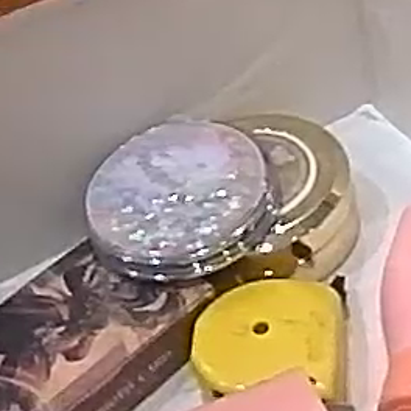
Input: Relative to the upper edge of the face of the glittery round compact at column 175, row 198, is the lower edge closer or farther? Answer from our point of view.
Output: Closer.
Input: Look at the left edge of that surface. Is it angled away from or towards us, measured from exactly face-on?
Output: Away from us.
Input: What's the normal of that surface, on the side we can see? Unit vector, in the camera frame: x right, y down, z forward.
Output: (-0.22, -0.68, -0.70)
